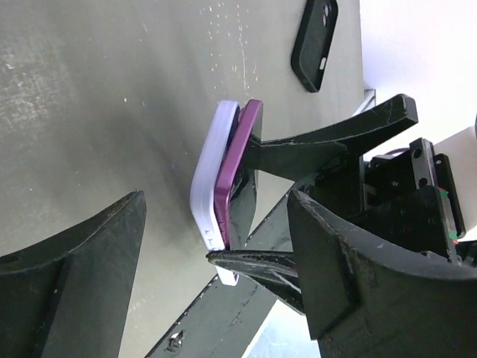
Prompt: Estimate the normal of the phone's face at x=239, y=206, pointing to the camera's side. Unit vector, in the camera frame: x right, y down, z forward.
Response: x=0.97, y=0.13, z=-0.20

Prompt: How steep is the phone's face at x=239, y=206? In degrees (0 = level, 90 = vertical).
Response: 23 deg.

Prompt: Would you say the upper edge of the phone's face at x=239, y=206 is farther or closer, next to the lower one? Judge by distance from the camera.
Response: Closer.

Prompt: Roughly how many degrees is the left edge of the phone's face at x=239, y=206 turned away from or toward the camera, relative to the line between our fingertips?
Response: Toward by 73 deg.

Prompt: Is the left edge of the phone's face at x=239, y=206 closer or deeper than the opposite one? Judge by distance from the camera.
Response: Closer.

